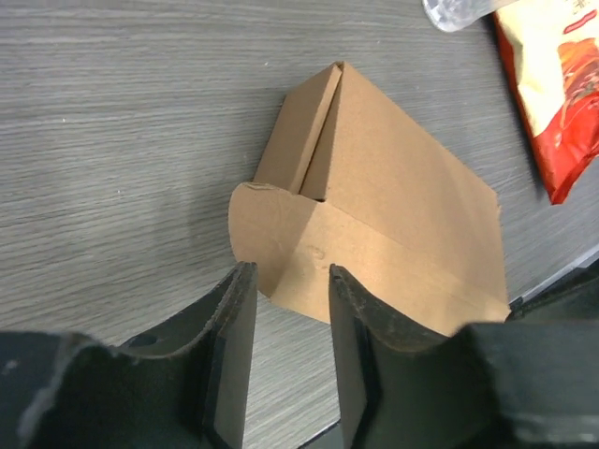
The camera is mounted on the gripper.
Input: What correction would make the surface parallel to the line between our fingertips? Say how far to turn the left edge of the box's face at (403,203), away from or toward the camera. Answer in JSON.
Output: {"turn": "away", "degrees": 37}
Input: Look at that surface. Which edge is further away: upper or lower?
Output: the upper edge
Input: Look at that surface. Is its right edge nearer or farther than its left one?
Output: farther
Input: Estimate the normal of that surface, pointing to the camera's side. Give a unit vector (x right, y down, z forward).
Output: [0.61, -0.22, -0.76]
